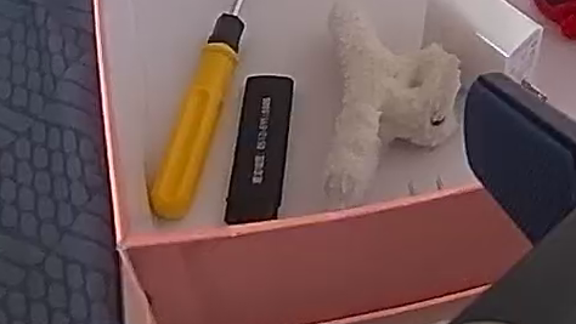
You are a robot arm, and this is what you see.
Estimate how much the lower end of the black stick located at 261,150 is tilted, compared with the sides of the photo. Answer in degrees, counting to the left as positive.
7
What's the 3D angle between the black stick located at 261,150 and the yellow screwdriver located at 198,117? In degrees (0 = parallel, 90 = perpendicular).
9°
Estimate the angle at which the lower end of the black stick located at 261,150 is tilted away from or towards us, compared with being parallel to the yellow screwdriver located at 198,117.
towards us by 4°
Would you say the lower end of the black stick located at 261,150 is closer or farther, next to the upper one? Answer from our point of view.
closer
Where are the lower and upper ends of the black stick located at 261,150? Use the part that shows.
251,227 and 270,74
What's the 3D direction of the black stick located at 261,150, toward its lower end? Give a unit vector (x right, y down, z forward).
[-0.08, 0.85, -0.53]
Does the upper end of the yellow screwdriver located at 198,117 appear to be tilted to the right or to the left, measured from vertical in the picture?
to the right
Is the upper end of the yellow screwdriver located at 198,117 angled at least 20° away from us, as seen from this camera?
yes
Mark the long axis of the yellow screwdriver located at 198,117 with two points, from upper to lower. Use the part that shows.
234,13 and 161,220
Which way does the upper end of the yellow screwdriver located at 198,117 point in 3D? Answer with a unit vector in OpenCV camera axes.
[0.23, -0.86, 0.46]
